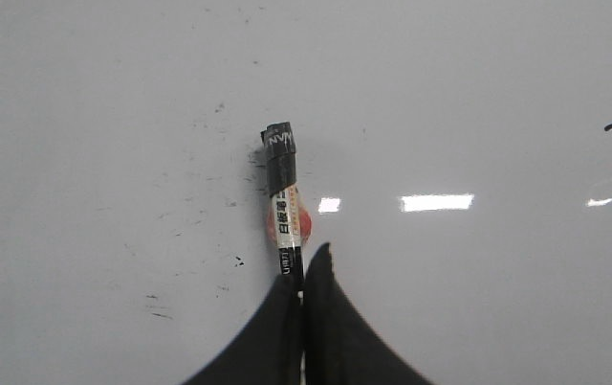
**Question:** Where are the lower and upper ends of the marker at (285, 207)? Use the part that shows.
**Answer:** (294, 291) and (276, 123)

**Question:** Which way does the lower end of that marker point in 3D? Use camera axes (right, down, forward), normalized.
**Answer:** x=0.11, y=0.99, z=-0.10

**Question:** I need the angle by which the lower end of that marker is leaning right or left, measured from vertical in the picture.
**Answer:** 6 degrees right.

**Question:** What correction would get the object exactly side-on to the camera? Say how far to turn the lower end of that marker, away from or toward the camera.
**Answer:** Turn it 5 degrees away from the camera.

